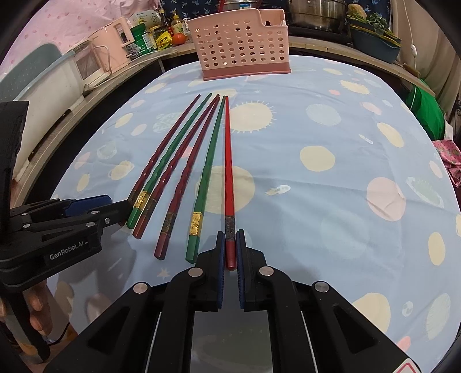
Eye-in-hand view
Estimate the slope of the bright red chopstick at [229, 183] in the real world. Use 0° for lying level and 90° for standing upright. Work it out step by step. Ends: upper [227, 96]; lower [231, 270]
Axis, lower to upper (right, down, forward): (-0.02, -0.81, 0.59)
Up: (-0.18, -0.57, -0.80)
Result: 1°.
